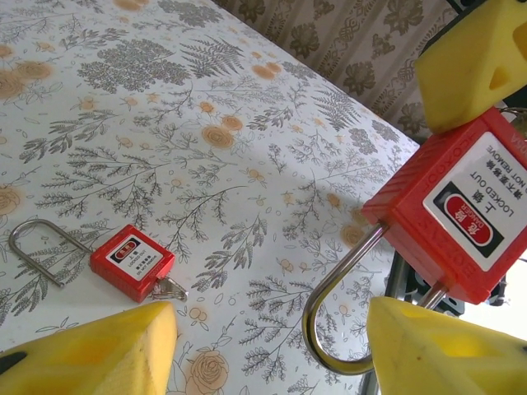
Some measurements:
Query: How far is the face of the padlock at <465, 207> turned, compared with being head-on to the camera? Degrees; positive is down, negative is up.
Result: -2
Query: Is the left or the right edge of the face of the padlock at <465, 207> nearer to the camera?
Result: Left
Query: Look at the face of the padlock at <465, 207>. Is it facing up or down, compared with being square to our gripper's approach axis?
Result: Up
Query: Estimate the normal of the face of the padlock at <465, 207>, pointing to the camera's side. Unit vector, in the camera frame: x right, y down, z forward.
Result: (0.10, -0.05, -0.99)
